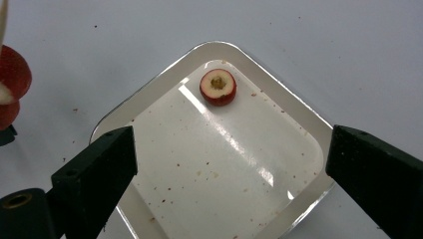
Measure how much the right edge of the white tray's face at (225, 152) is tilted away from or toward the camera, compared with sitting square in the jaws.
Toward the camera by 8°.
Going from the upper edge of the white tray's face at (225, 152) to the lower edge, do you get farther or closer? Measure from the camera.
Closer.
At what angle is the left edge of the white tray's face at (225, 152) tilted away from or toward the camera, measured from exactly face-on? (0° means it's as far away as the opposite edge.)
Away from the camera by 4°.
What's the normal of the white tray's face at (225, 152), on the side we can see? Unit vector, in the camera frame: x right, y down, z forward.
x=-0.12, y=-0.35, z=-0.93
